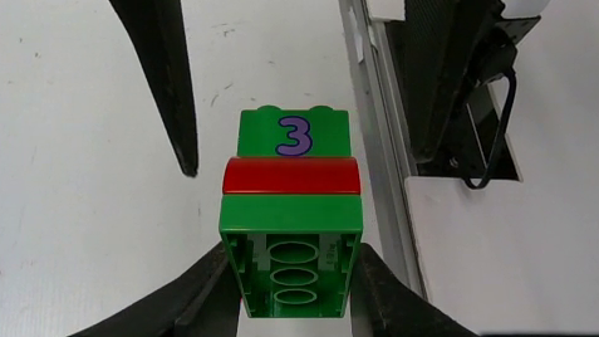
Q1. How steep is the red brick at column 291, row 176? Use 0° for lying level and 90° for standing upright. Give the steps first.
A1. Ends: left column 222, row 174; right column 359, row 177
Axis, right to left (right, down, forward): [-1.00, -0.02, 0.02]
Up: [0.20, -0.49, -0.85]
Result: 12°

